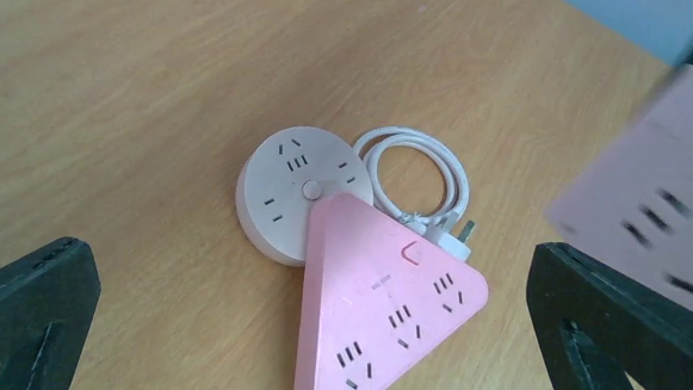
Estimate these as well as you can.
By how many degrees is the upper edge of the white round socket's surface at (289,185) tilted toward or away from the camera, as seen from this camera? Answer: away by 17 deg
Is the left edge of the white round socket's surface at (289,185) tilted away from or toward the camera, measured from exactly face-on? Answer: toward
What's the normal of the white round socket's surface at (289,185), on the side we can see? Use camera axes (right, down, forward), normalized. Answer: [0.39, -0.27, -0.88]
